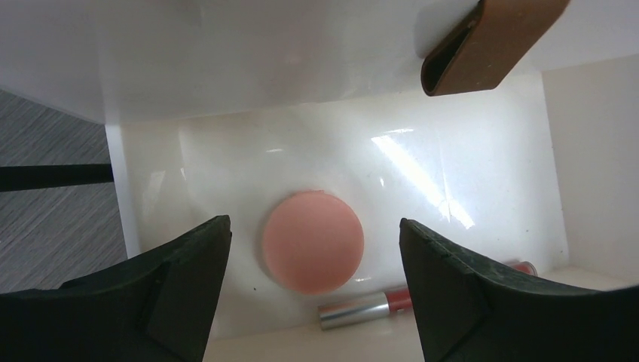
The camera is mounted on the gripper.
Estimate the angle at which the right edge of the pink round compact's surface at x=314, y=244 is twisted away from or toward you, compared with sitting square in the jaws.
6° away from me
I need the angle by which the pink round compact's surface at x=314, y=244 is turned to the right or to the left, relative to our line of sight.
6° to the right
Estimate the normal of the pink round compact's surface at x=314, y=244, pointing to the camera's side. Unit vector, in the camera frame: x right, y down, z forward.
(0.11, -0.03, -0.99)
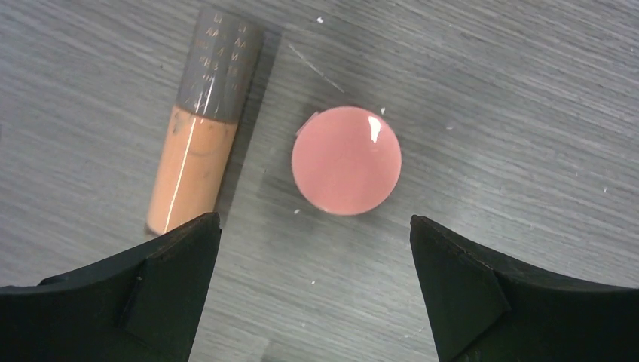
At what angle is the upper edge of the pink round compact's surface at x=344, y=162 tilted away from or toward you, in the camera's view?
9° toward me
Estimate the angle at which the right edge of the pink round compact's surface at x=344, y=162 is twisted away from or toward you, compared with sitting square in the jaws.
3° toward me
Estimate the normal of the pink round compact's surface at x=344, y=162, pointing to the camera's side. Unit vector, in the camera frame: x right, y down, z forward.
(-0.05, 0.21, -0.98)
